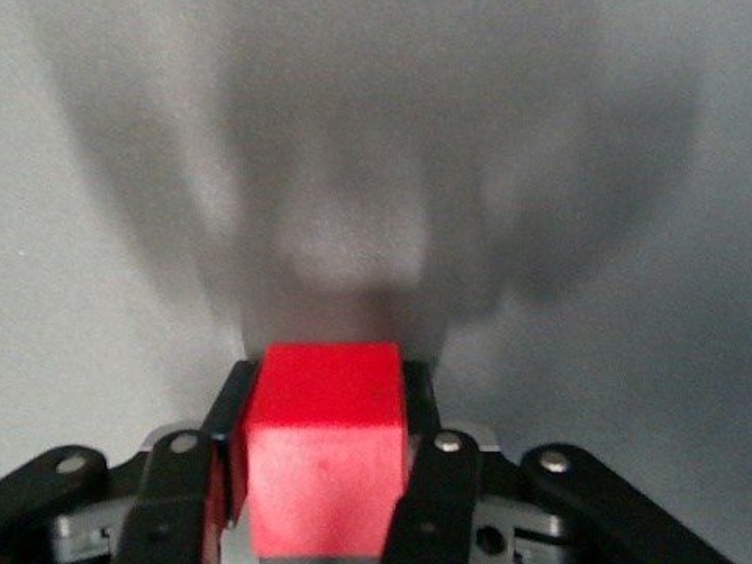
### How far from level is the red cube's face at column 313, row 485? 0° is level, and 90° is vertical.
13 degrees

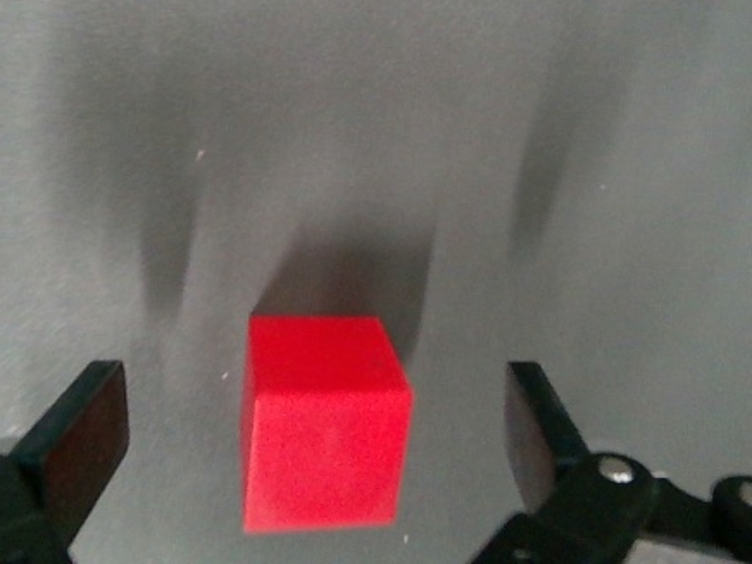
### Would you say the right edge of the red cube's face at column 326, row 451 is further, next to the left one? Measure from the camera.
yes

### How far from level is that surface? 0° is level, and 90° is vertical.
1 degree

